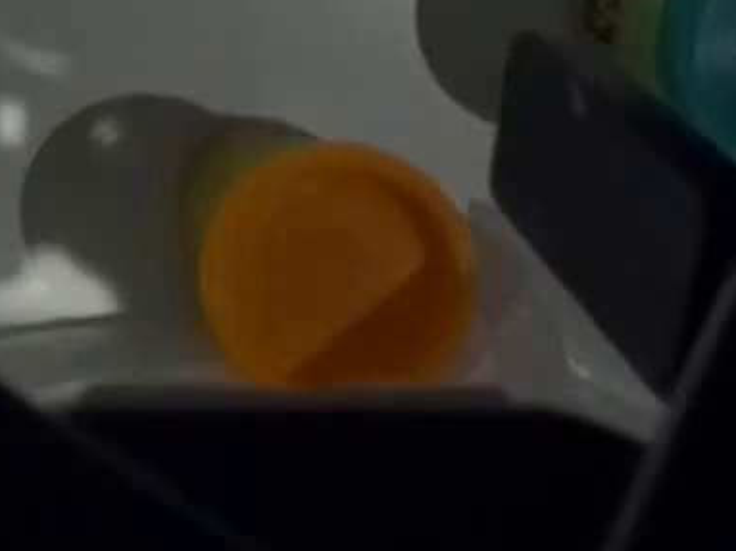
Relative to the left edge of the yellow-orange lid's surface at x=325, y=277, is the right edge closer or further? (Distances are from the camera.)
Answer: Further
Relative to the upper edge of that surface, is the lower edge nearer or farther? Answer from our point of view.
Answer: Farther
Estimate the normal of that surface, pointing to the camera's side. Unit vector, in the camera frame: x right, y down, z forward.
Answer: [0.28, 0.30, -0.91]
